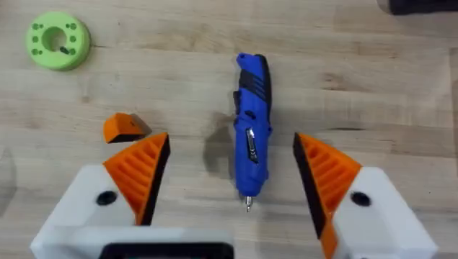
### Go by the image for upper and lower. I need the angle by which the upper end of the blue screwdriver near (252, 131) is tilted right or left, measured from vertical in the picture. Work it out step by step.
Ends: upper (255, 53); lower (248, 211)
Result: right by 2 degrees

